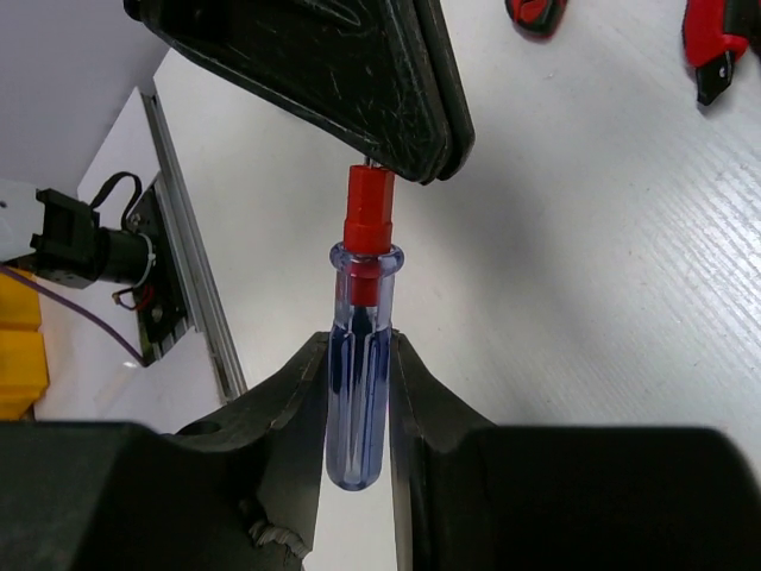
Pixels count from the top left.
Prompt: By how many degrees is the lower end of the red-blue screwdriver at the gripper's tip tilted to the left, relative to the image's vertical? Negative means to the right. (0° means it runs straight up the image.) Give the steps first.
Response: Ends: lower (351, 490); upper (372, 165)
Result: 4

